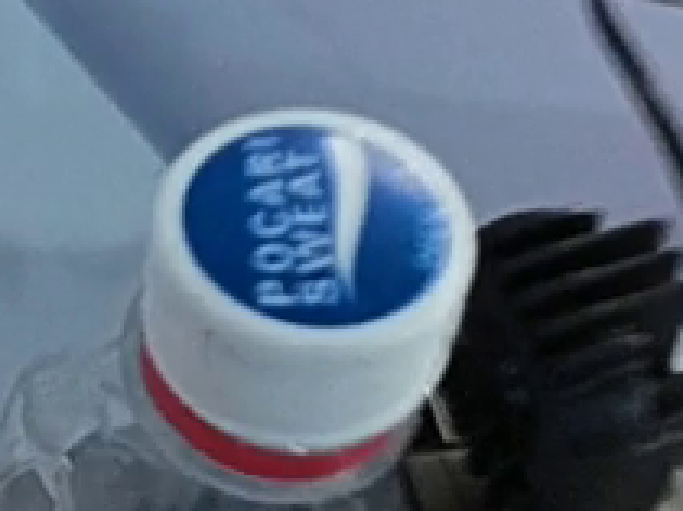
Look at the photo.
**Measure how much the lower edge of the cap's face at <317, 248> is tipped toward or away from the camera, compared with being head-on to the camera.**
34° toward

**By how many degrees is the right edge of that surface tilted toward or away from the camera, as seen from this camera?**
3° away

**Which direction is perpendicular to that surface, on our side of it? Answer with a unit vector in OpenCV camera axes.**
[0.06, -0.55, -0.83]

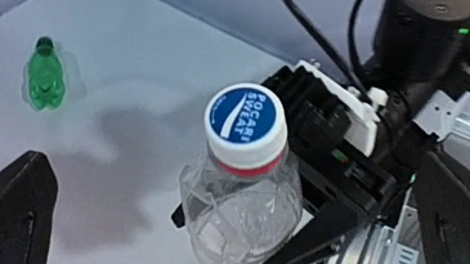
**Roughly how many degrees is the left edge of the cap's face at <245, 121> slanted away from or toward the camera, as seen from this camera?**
8° away

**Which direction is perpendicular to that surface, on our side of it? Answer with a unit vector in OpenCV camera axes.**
[-0.14, -0.41, -0.90]

